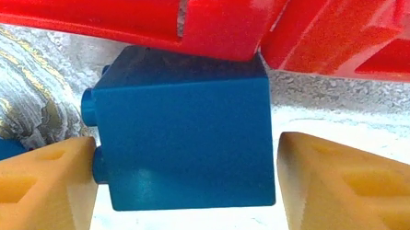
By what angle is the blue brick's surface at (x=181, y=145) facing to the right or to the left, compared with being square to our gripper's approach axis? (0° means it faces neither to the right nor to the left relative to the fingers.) 5° left
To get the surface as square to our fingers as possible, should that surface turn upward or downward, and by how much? turn it 14° down
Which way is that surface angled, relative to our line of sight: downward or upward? down
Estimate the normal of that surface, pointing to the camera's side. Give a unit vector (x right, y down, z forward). [-0.03, 0.45, -0.89]
